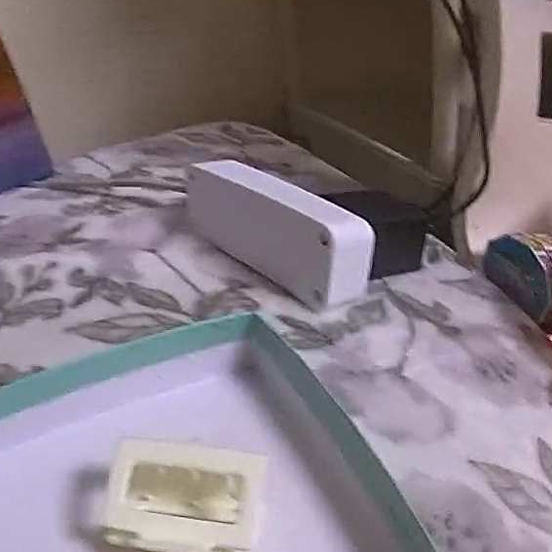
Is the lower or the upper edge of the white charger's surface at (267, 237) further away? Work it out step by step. Normal (right, down, forward): [-0.75, 0.22, -0.62]
Result: Lower.
